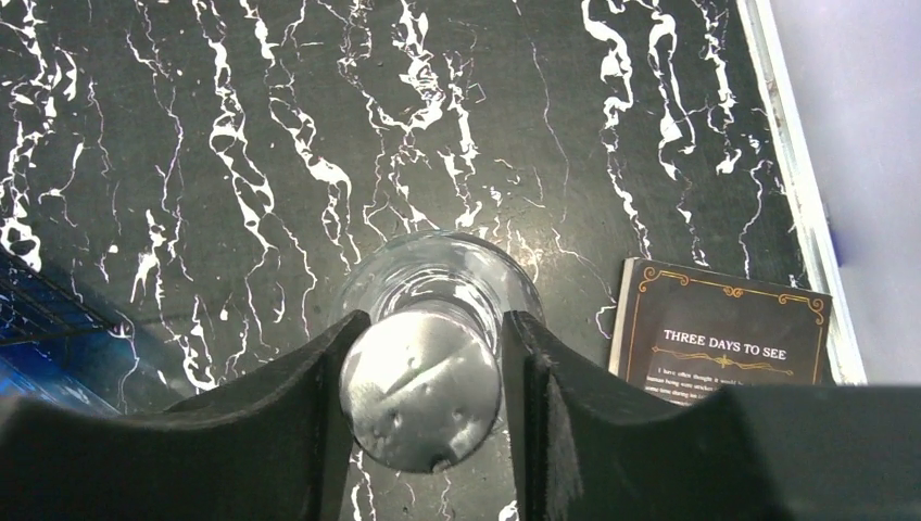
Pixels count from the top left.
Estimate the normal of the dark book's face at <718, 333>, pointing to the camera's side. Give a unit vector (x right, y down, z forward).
(0.05, -0.07, -1.00)
